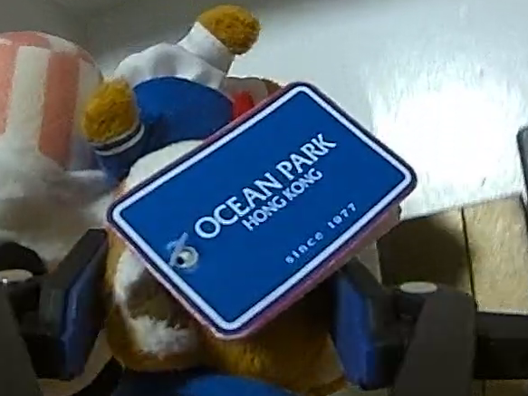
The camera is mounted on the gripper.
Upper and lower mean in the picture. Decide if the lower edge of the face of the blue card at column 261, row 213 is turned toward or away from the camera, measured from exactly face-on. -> toward the camera
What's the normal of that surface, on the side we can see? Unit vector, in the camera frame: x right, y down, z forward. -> x=0.01, y=-0.47, z=-0.88
